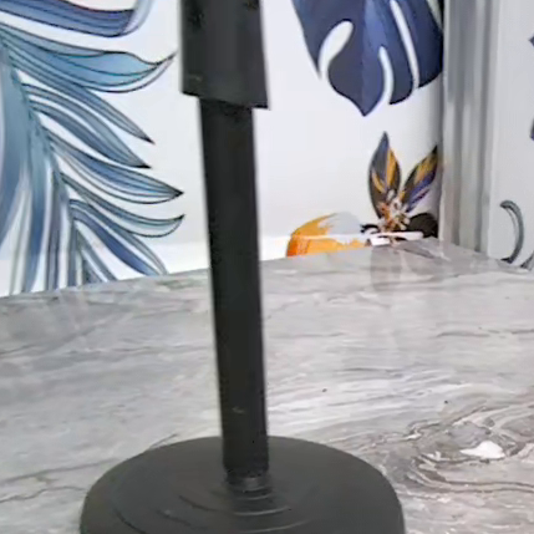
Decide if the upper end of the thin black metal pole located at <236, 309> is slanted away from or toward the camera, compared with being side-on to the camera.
Toward
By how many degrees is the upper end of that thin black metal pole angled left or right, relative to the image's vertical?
Left by 3°
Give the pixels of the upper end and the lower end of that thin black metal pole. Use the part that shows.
<224, 101> and <247, 489>
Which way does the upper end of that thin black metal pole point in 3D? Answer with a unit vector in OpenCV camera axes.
x=0.03, y=-0.99, z=-0.16
